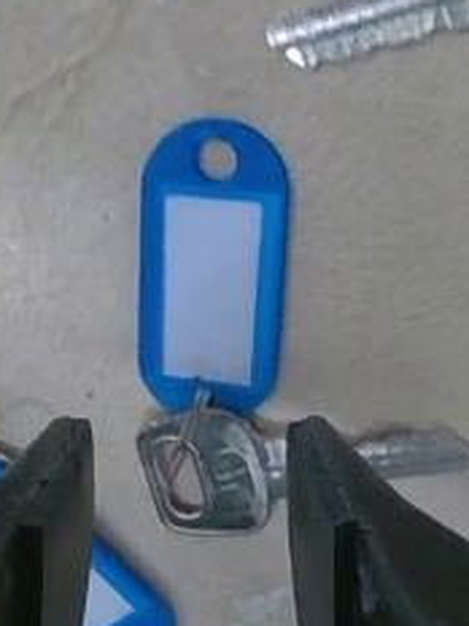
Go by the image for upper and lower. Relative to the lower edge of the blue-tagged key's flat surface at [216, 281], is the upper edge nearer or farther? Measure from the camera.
Nearer.

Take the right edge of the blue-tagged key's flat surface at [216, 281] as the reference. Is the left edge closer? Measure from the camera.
No.

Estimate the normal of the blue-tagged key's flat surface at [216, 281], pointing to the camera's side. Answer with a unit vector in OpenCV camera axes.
x=-0.18, y=0.35, z=-0.92

